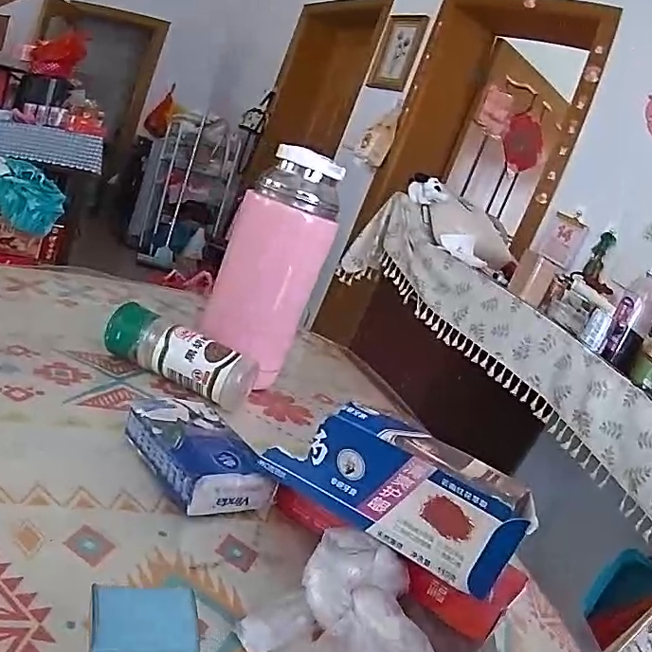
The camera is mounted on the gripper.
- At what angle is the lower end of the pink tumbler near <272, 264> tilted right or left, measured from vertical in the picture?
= Left by 20 degrees
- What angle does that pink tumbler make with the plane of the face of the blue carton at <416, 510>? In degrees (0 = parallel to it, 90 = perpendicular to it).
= 4 degrees
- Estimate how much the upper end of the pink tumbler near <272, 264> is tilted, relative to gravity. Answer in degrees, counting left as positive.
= 0
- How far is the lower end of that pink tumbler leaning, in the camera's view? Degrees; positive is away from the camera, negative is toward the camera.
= 8
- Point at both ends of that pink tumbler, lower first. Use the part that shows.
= <229, 378> and <314, 151>
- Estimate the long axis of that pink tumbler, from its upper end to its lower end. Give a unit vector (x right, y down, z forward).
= (-0.39, 0.90, 0.19)
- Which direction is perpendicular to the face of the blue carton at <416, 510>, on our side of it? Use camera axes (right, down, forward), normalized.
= (-0.53, 0.03, -0.85)
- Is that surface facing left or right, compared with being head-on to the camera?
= Left
